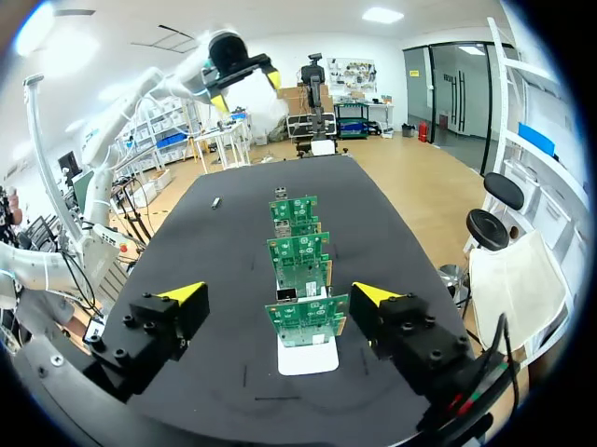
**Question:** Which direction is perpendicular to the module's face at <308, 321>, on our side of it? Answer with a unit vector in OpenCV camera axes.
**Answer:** [0.09, 0.61, -0.79]

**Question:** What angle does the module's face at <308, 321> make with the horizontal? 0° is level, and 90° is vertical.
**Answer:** 90°.

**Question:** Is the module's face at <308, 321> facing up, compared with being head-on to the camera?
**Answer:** No.

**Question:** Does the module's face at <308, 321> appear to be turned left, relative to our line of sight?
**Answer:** No.

